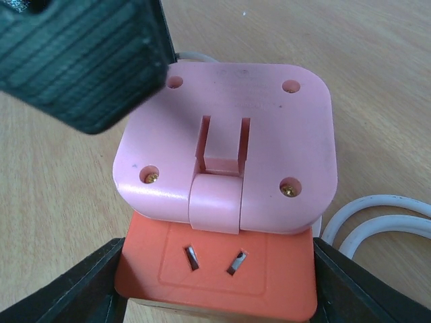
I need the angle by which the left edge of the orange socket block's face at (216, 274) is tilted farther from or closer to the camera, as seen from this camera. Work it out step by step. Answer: Normal (right, down, forward): x=-0.09, y=-0.44, z=-0.90
Result: 5 degrees farther from the camera.
